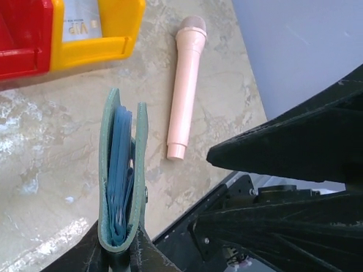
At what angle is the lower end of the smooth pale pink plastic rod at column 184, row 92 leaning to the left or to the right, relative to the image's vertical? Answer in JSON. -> {"direction": "left", "degrees": 8}
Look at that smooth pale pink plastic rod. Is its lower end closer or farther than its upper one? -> closer
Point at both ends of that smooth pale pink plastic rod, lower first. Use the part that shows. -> column 175, row 159 and column 194, row 16
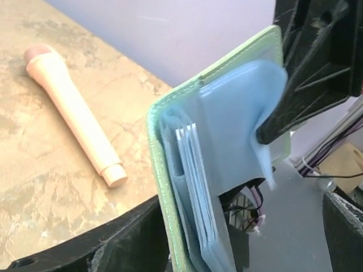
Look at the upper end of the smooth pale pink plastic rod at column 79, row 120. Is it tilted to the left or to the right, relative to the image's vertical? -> left
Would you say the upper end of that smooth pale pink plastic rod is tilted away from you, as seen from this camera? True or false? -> true
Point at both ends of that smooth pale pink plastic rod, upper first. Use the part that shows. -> column 33, row 46 and column 120, row 184
